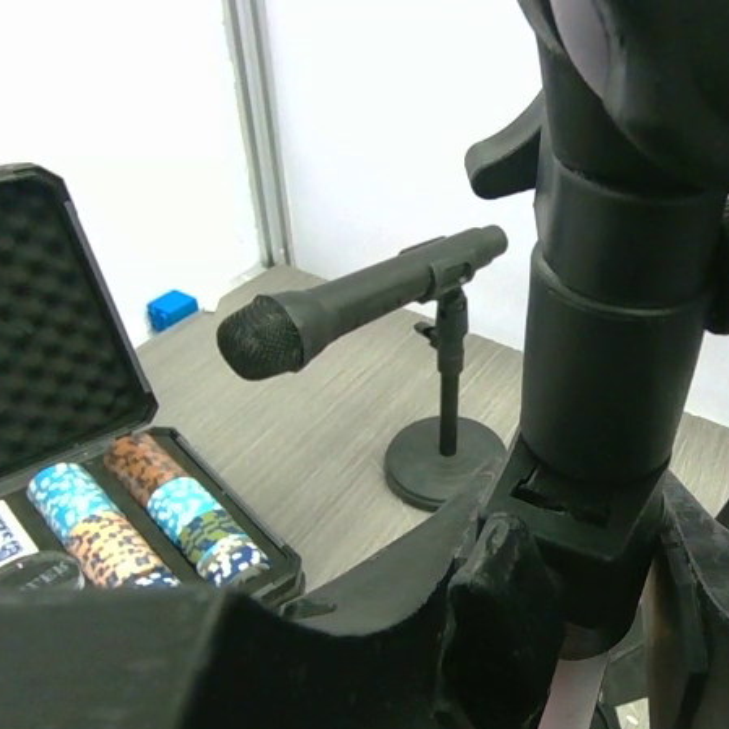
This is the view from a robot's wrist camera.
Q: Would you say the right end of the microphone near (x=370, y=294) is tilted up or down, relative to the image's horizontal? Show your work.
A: Ends: right (x=505, y=236); left (x=223, y=358)
Result: up
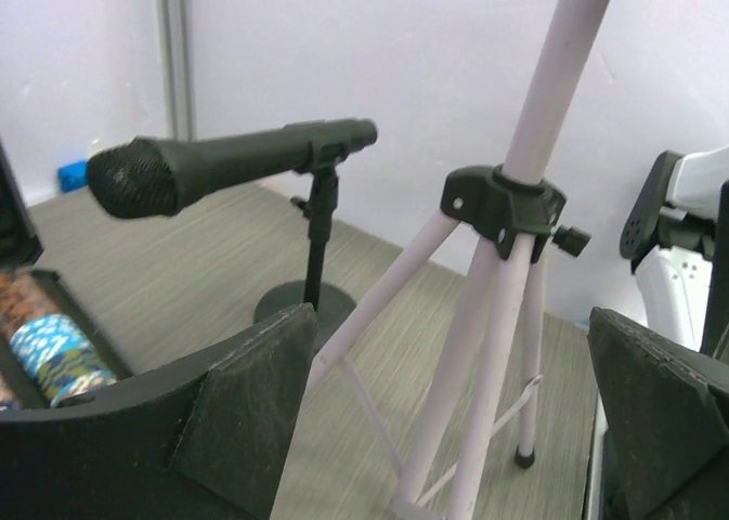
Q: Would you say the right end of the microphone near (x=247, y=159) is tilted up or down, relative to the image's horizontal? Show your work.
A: Ends: right (x=376, y=131); left (x=91, y=193)
Result: up
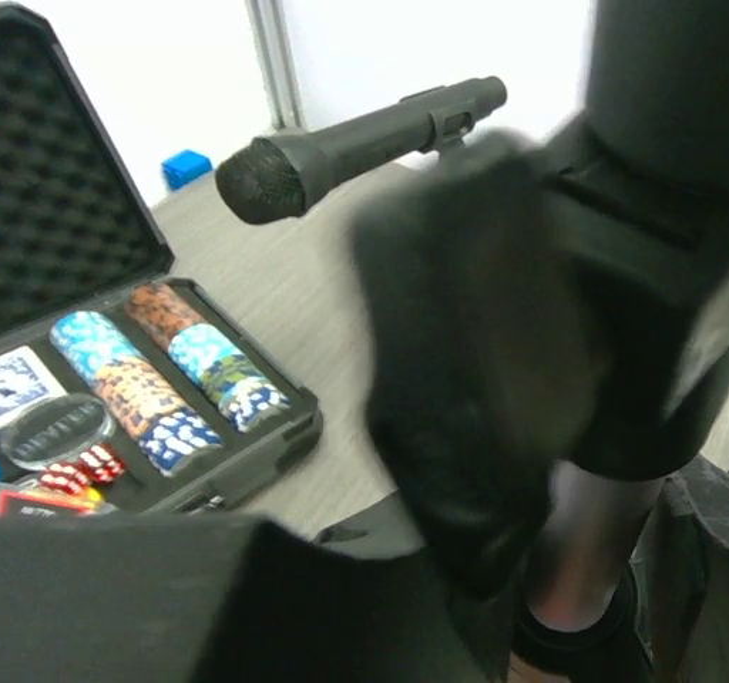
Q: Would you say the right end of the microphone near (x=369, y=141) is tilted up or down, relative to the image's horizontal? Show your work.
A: Ends: right (x=504, y=86); left (x=223, y=200)
Result: up
